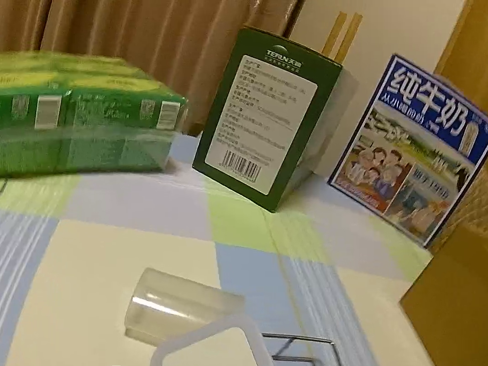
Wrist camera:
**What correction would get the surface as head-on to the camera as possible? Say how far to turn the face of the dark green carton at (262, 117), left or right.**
Turn it right by 19 deg

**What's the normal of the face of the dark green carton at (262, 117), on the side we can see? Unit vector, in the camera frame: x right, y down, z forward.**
[-0.38, 0.23, -0.90]

